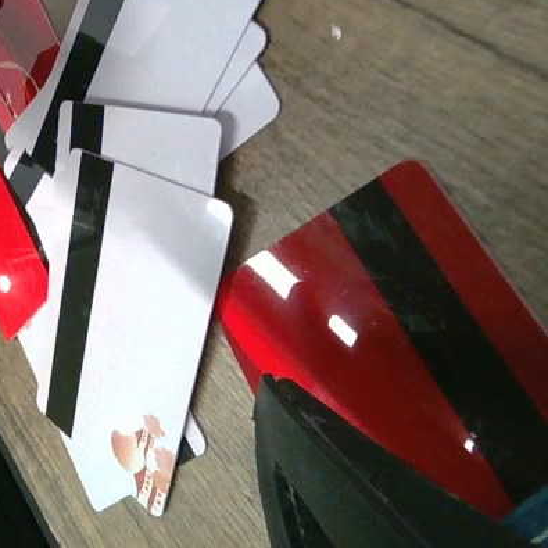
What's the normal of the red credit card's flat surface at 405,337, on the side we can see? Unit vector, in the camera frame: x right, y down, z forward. x=-0.50, y=0.13, z=-0.85
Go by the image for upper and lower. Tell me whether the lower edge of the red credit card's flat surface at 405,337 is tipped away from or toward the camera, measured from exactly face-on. away
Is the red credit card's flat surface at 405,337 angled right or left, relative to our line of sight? left
